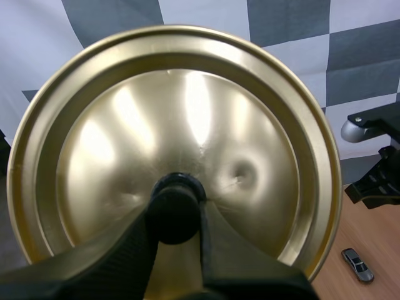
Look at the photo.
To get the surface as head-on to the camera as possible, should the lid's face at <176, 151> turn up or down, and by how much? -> Turn it 3 degrees up.
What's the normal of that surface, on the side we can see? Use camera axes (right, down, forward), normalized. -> (-0.03, 0.05, -1.00)
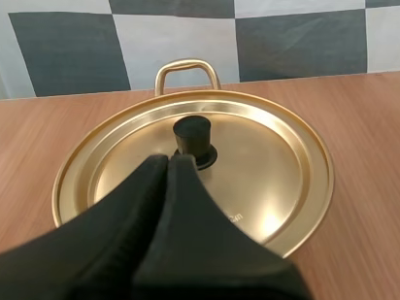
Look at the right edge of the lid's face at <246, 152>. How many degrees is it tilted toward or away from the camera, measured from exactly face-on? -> 1 degree toward.
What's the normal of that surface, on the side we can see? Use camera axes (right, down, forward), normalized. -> (-0.08, -0.77, -0.63)
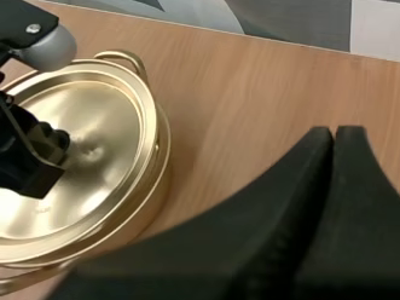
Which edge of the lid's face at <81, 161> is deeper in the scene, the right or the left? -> Left.
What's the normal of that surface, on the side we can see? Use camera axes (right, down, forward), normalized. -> (-0.24, -0.40, -0.88)
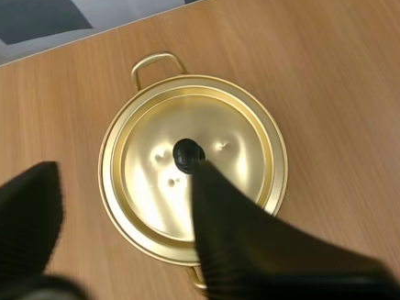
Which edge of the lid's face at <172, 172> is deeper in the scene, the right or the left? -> Left.
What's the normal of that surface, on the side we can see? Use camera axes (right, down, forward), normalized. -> (-0.14, -0.21, -0.97)
